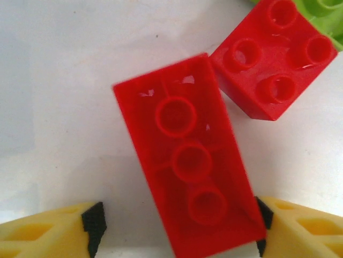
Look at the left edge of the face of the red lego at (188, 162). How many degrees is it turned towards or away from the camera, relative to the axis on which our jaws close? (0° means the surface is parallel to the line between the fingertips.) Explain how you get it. Normal (right, down, forward): x=0.02, y=0.05, z=-1.00
Line between the fingertips: x=1.00, y=-0.02, z=-0.02
Result: 2 degrees towards
